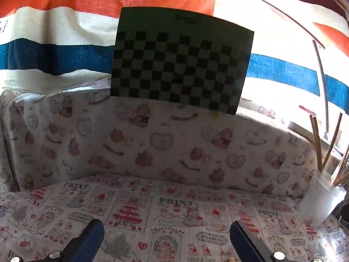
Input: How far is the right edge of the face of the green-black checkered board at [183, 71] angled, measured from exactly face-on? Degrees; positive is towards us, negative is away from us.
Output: -4
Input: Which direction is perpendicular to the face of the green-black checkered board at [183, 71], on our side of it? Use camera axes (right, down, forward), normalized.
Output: x=0.01, y=0.37, z=-0.93
